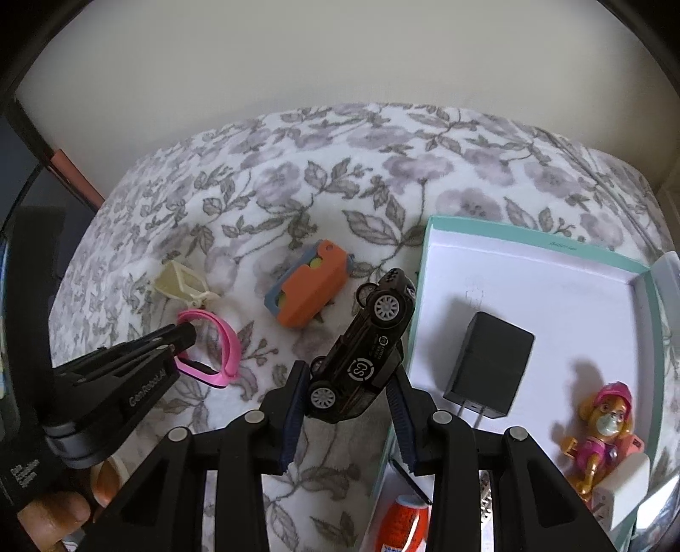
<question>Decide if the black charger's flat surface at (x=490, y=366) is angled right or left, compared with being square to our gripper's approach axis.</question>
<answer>left</answer>
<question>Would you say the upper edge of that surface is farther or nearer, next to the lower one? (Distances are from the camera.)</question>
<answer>farther</answer>
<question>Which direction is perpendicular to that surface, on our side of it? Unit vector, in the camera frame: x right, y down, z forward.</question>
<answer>x=-0.24, y=-0.50, z=-0.84</answer>
